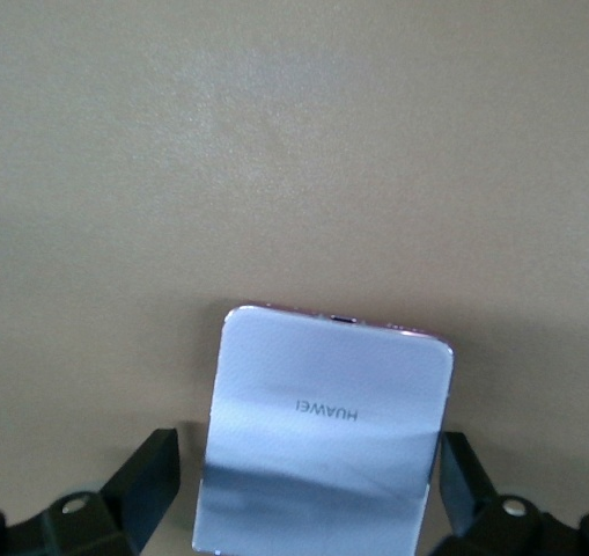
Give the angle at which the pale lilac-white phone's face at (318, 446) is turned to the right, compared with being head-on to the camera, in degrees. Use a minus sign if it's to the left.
-2
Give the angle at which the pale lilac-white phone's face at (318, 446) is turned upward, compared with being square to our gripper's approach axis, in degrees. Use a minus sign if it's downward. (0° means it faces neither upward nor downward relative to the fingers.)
2
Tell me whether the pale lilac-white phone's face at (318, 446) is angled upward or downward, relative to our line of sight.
Down
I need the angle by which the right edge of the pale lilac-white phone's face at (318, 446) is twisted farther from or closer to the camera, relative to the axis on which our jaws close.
0 degrees
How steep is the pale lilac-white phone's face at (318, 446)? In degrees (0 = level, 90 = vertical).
1 degree
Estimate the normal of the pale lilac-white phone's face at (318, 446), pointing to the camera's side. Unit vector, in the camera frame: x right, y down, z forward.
(-0.09, 0.07, -0.99)
